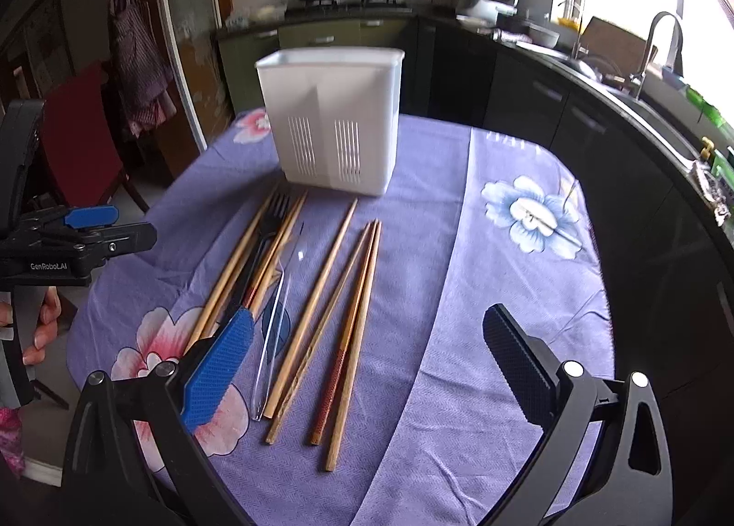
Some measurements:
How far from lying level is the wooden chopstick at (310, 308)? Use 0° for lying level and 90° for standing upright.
0°
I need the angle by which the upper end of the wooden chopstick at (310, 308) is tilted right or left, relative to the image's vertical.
22° right
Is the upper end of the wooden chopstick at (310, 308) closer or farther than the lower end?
farther
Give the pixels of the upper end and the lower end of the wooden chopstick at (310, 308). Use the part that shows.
(356, 198) and (266, 417)
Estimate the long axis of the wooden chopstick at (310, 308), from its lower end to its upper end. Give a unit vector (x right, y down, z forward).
x=0.26, y=-0.80, z=0.54
